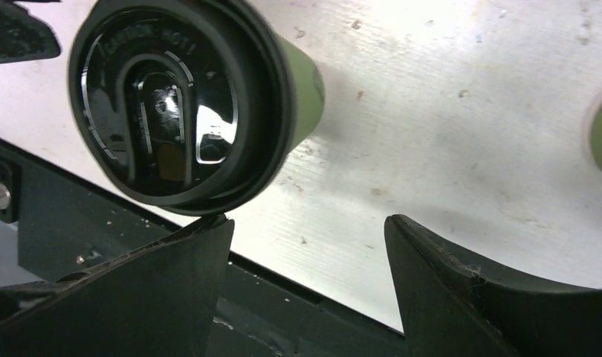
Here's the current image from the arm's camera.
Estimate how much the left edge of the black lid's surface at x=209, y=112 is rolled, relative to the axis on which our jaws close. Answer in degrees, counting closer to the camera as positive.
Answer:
-16
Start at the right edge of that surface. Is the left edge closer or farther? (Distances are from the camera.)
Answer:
farther
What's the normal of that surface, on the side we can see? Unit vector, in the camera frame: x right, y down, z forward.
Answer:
x=-0.30, y=0.24, z=-0.92
